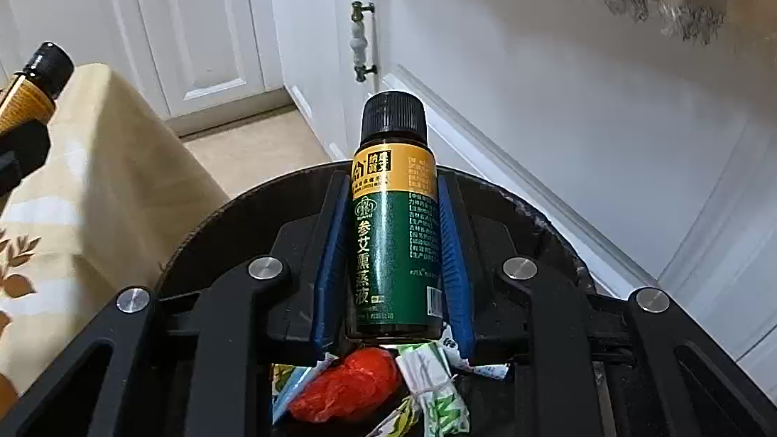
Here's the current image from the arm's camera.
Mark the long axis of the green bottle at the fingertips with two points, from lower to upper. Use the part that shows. <394, 342> and <398, 91>
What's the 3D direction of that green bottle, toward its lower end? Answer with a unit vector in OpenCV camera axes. [-0.02, 0.92, -0.39]
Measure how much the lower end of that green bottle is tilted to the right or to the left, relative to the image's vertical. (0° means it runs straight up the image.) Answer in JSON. {"direction": "left", "degrees": 1}
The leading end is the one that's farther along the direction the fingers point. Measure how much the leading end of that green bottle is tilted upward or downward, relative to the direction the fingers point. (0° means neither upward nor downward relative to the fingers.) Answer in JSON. {"direction": "up", "degrees": 34}
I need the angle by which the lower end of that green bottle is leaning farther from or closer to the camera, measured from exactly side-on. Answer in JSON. {"direction": "closer", "degrees": 25}
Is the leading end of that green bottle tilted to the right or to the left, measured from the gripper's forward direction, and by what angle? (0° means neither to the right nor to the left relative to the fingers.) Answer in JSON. {"direction": "right", "degrees": 1}
